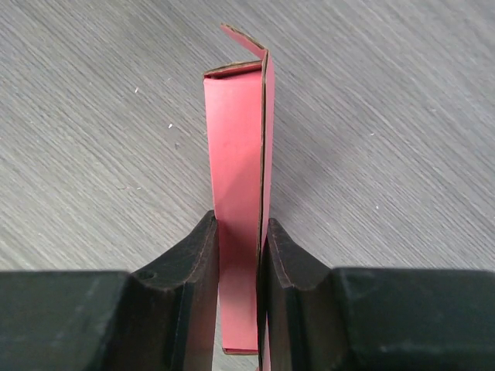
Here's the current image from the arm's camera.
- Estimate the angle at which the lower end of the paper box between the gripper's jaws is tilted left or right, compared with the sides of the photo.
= 0 degrees
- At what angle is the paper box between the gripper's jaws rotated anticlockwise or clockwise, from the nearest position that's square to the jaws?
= 0 degrees
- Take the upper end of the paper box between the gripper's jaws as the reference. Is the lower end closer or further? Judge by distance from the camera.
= further
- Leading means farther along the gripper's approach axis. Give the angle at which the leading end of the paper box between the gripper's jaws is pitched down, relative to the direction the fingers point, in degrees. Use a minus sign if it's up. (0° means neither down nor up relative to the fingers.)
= -61
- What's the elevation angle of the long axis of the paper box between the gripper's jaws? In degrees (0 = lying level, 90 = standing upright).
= 19 degrees
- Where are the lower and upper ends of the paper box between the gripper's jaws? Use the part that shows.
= column 240, row 353 and column 241, row 25
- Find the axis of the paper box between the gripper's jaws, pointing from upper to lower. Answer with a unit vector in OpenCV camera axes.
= x=-0.01, y=0.93, z=0.36
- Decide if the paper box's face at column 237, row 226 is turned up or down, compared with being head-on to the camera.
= down
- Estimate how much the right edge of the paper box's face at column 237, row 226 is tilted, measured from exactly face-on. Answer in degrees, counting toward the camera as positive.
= 8
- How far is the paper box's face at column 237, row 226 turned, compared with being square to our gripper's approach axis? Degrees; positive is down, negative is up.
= -30
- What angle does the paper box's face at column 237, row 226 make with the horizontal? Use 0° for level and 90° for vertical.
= 19 degrees
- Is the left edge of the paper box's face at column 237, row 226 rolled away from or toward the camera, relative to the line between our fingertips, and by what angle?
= 5 degrees away
